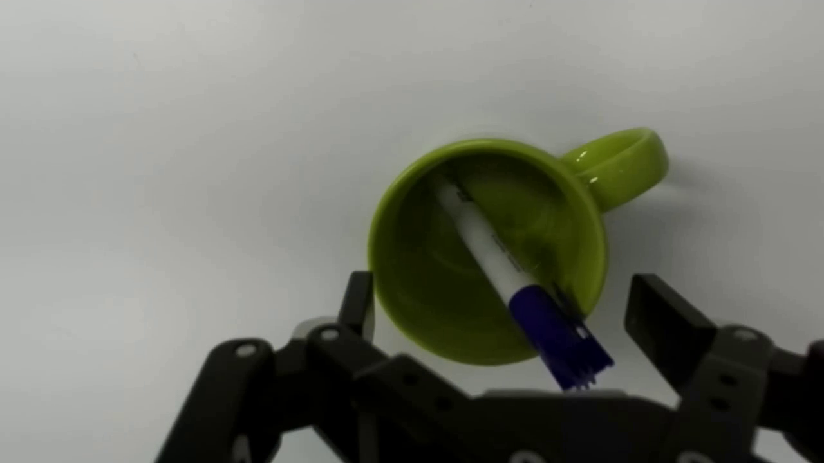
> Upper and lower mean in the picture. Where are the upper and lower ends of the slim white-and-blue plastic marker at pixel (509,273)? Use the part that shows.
(434,174) and (593,383)
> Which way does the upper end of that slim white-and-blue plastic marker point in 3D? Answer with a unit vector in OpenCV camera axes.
(-0.38, -0.62, 0.69)
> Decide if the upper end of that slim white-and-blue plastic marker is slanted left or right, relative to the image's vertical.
Left
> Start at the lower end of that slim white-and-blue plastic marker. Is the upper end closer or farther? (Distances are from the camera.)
Farther
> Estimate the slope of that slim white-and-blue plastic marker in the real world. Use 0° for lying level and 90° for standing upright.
49°
